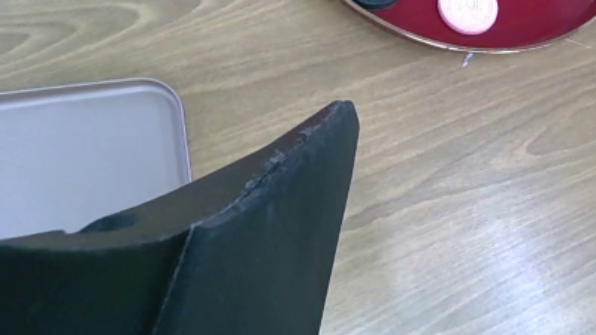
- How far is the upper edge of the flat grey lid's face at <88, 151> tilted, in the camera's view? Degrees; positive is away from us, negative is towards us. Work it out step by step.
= Normal (right, down, forward): x=0.05, y=-0.16, z=-0.99
Result: 12
